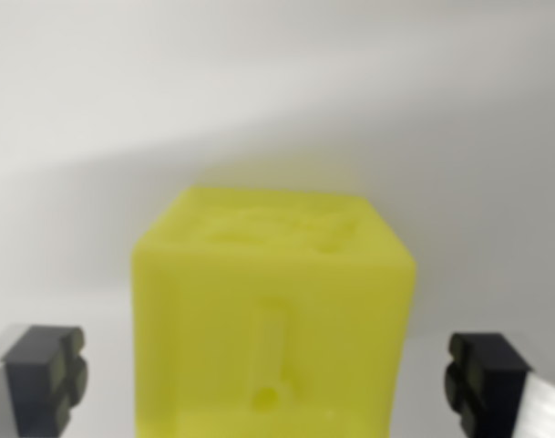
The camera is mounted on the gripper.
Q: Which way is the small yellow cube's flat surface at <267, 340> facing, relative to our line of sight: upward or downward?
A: Down
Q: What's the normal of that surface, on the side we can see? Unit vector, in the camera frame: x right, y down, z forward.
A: x=0.01, y=0.27, z=-0.96
